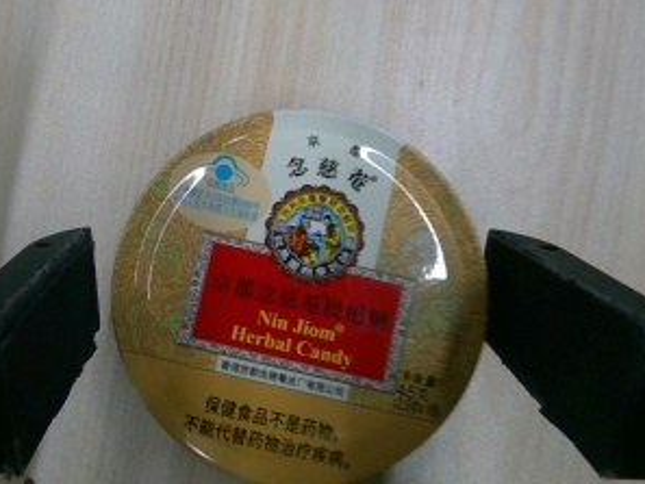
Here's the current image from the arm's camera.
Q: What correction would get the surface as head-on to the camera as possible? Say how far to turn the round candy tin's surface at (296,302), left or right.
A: Turn it 6° left.
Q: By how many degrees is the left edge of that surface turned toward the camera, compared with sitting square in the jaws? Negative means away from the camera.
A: 0
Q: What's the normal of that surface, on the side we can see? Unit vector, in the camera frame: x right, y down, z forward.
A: [0.16, -0.02, -0.99]
